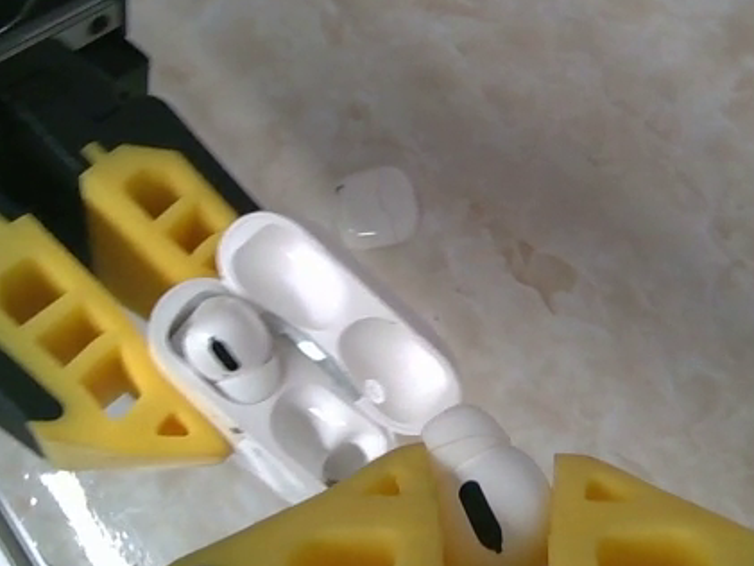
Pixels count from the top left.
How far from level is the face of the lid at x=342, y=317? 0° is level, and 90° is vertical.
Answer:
35 degrees
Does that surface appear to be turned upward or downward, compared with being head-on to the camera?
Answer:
Downward
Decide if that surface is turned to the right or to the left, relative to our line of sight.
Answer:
To the left
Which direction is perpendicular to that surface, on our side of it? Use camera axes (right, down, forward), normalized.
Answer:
x=-0.24, y=0.29, z=-0.93
